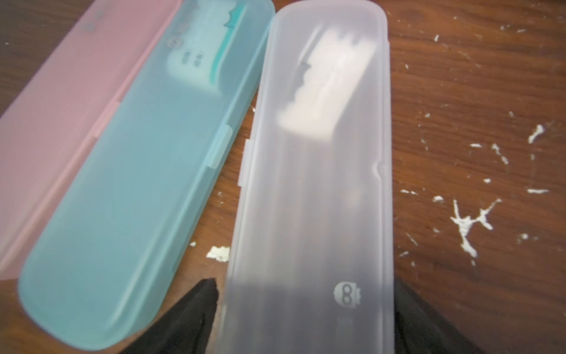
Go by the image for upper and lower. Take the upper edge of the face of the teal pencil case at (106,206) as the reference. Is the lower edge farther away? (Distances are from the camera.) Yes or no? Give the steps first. Normal (right, down, forward): x=-0.14, y=-0.29, z=-0.95
Result: No
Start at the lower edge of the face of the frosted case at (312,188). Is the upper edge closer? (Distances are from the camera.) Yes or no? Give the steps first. Normal (right, down, forward): x=-0.18, y=-0.29, z=-0.94
Result: No
